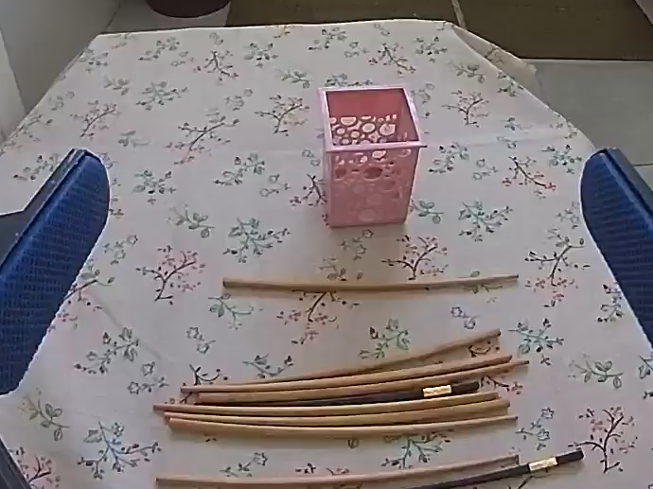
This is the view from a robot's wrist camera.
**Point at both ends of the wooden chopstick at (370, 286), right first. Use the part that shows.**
(518, 278) and (222, 282)

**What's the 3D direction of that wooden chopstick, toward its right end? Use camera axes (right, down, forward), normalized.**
x=1.00, y=0.01, z=0.02

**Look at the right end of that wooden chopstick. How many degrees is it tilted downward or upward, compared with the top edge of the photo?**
up by 1 deg

